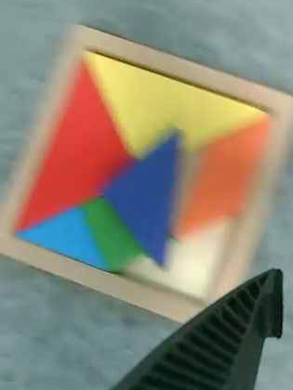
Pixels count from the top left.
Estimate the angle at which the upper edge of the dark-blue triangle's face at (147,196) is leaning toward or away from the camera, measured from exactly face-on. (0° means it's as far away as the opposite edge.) 6 degrees away from the camera.
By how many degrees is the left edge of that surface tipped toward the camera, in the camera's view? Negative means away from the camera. -21
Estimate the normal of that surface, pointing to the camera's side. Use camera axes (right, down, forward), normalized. (-0.36, -0.10, -0.93)
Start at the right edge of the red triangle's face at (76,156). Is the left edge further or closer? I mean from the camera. Further.
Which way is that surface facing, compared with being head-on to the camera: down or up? Up.
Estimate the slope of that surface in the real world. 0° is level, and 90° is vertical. 3 degrees.
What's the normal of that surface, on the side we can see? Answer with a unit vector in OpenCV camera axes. (-0.41, -0.15, -0.90)
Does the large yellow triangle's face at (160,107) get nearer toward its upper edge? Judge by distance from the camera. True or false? False.
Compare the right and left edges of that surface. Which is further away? The left edge.
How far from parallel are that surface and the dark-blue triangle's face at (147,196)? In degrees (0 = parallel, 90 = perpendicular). 4 degrees.
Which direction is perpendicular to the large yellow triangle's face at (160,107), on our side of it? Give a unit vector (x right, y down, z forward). (-0.36, -0.16, -0.92)
